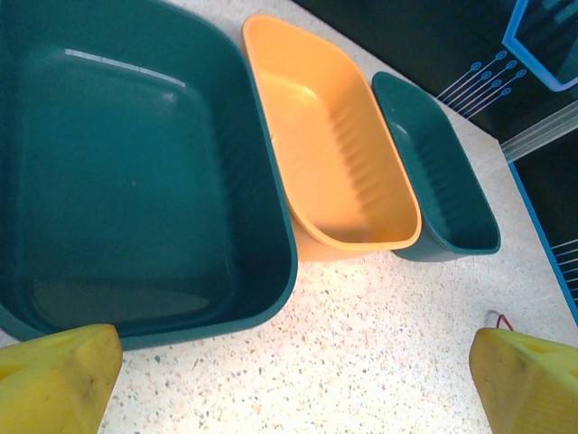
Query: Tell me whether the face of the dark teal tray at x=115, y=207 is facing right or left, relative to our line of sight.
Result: right
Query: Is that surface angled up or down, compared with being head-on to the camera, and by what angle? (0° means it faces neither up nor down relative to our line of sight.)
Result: up by 27 deg
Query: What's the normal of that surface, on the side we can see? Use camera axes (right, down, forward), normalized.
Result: [0.56, -0.42, -0.72]
